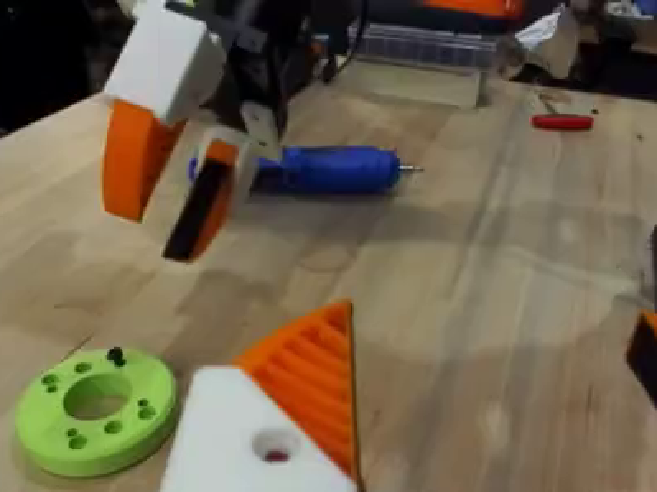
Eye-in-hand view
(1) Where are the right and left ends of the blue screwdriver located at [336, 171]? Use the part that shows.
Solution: [420, 170] and [252, 171]
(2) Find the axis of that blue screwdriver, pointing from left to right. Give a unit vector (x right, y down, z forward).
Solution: x=1.00, y=-0.01, z=-0.01
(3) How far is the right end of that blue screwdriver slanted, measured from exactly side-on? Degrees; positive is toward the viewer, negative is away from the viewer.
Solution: -1
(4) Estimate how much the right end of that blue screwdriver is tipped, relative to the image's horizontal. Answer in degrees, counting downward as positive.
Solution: 0
